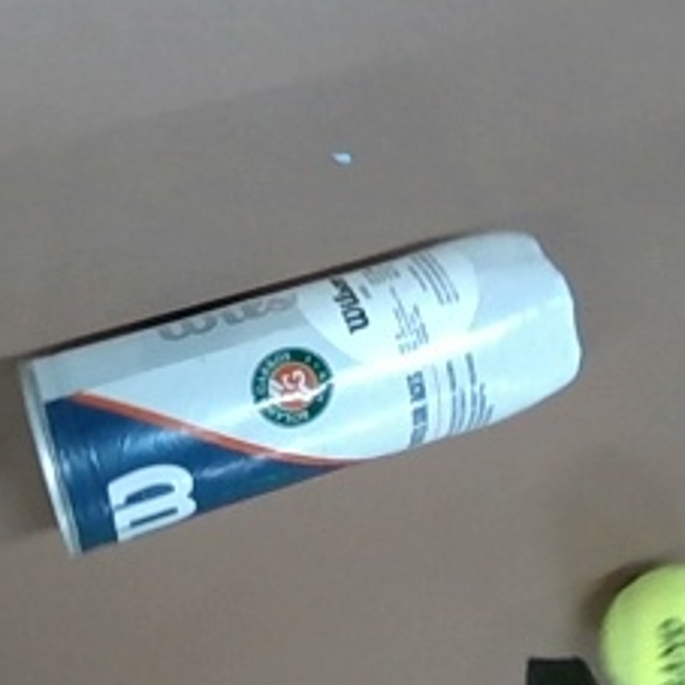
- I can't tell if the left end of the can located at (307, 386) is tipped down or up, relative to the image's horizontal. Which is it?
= Down.
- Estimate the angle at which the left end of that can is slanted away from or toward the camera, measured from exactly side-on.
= Toward by 13 deg.
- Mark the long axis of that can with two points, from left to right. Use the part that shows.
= (43, 476) and (571, 297)
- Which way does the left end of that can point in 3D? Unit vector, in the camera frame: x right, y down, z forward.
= [-0.92, 0.31, -0.26]
